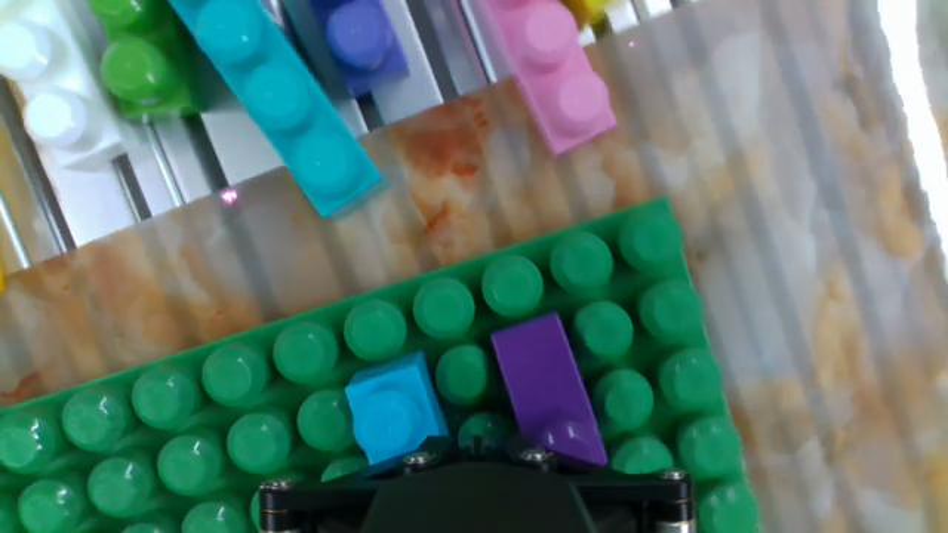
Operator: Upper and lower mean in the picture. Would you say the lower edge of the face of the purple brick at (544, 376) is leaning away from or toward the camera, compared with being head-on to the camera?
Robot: toward
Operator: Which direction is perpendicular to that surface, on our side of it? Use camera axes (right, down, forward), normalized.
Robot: x=-0.17, y=-0.32, z=-0.93
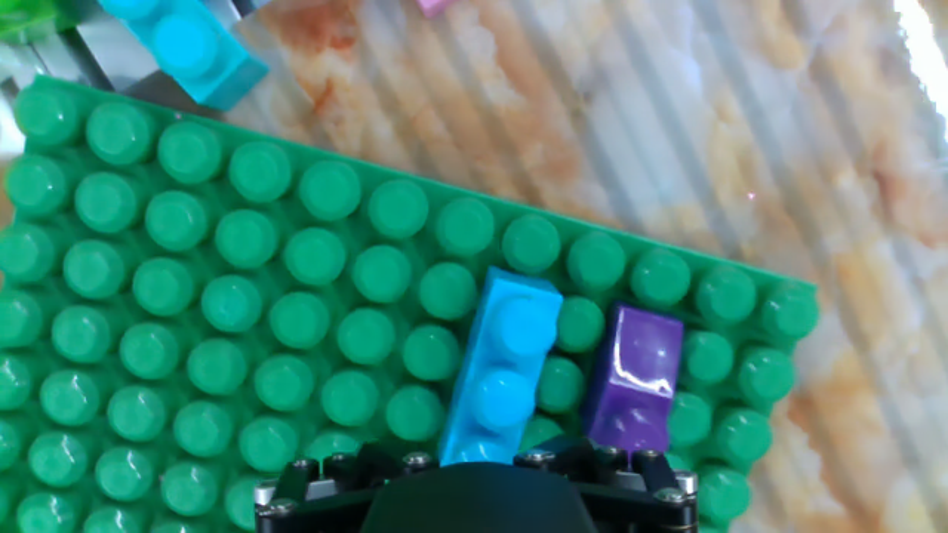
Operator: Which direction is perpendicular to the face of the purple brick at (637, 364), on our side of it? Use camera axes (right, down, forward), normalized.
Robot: x=0.15, y=-0.20, z=-0.97
